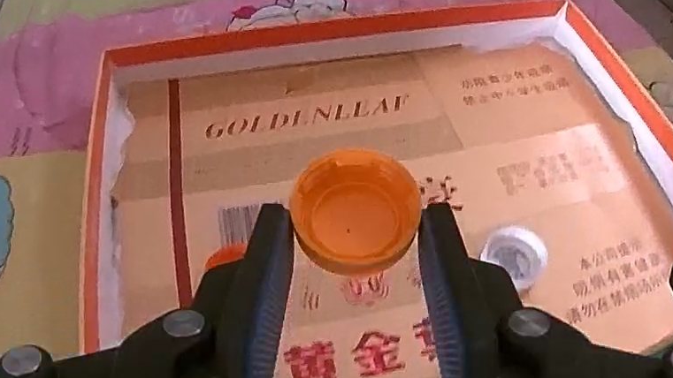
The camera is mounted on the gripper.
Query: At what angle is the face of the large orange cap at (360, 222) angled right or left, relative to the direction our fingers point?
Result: Right by 3°.
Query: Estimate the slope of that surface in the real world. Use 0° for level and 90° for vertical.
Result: 21°.
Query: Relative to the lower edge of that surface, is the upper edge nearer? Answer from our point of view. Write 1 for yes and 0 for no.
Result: 0
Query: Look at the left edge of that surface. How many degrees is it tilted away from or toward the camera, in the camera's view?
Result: Toward the camera by 3°.
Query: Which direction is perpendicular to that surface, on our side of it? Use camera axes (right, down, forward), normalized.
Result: (0.02, -0.25, -0.97)
